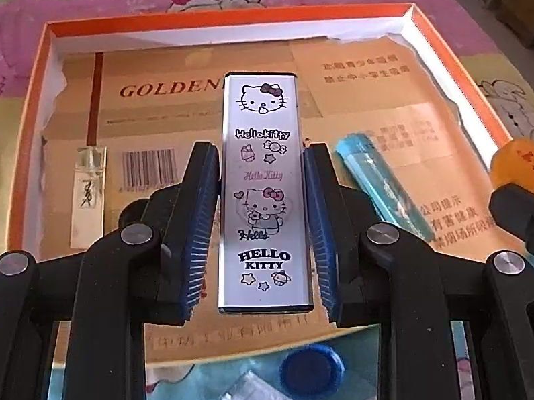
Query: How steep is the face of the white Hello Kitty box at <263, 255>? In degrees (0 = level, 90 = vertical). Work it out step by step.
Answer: Normal (right, down, forward): (0.04, -0.24, -0.97)
Up: (0.11, -0.48, -0.87)
Result: 15 degrees
